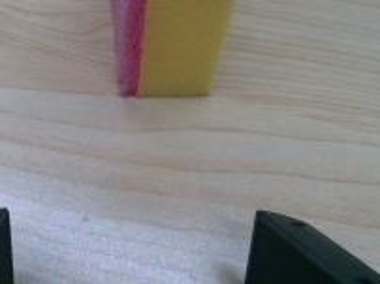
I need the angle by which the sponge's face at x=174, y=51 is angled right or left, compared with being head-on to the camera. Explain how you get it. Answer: Normal (right, down, forward): (0.13, 0.76, -0.64)
Result: right by 9 degrees
